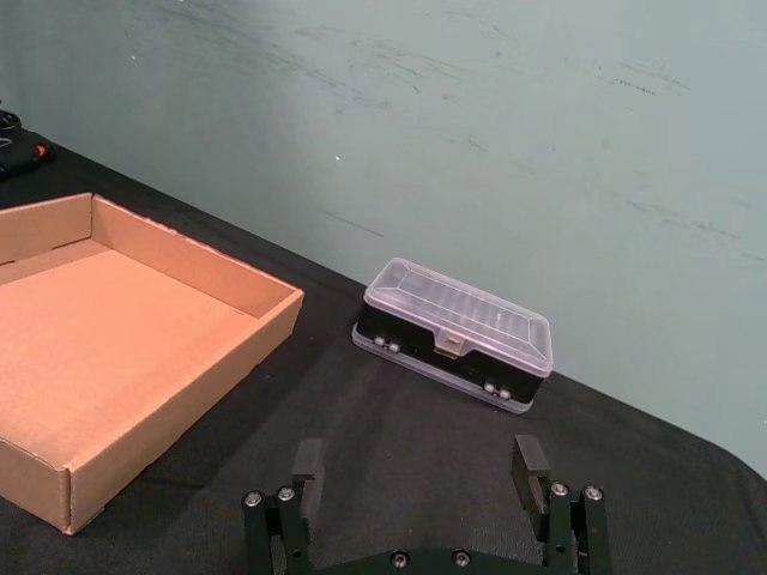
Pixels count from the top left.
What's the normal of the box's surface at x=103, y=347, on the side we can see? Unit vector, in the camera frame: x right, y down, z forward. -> (0.31, -0.84, -0.46)
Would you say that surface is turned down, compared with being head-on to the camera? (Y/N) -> N
